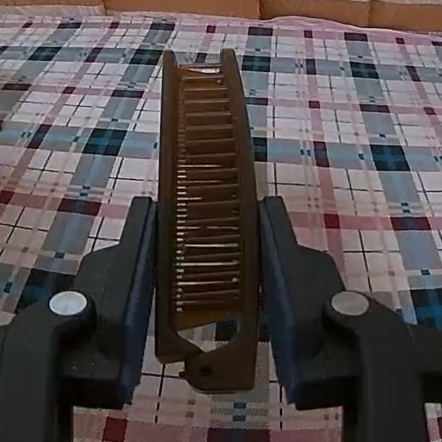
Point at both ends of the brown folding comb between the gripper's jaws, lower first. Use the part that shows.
[210, 394] and [199, 50]
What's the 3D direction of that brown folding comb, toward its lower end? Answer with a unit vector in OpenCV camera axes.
(0.05, 0.92, -0.40)
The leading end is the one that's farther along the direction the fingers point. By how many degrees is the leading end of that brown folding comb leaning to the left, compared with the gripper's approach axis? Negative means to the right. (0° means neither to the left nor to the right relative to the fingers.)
2
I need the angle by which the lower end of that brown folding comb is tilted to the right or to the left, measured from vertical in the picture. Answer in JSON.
{"direction": "right", "degrees": 2}
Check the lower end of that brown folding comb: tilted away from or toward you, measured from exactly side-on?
toward
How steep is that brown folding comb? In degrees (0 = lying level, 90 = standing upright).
20 deg
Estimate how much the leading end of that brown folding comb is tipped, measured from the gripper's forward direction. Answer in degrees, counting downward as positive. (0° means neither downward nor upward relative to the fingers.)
-36
